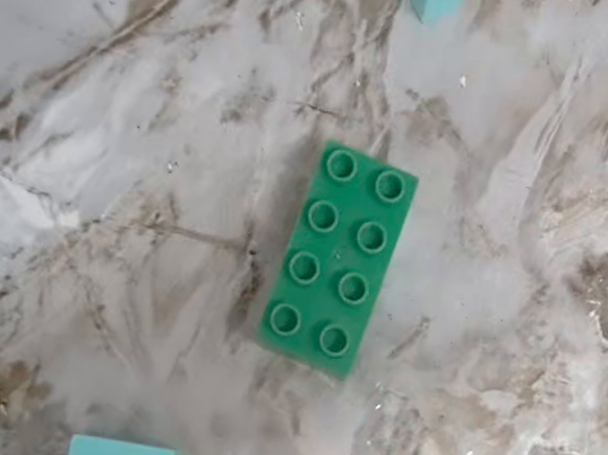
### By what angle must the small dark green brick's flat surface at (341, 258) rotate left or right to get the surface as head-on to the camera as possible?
turn it right by 2°

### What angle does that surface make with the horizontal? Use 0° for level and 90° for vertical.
4°

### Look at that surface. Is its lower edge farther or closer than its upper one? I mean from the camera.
closer

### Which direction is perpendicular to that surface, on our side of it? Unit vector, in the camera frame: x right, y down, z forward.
[-0.08, -0.27, -0.96]

